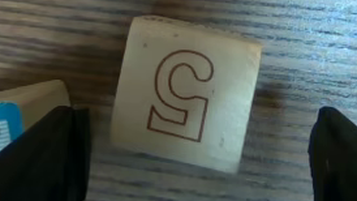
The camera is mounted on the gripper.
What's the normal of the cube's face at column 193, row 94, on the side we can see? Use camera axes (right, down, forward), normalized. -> [-0.11, 0.21, -0.97]
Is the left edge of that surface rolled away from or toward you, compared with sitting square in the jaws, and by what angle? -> away by 5 degrees
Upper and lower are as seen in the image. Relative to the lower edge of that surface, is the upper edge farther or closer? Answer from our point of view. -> closer
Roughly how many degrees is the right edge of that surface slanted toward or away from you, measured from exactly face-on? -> toward by 4 degrees
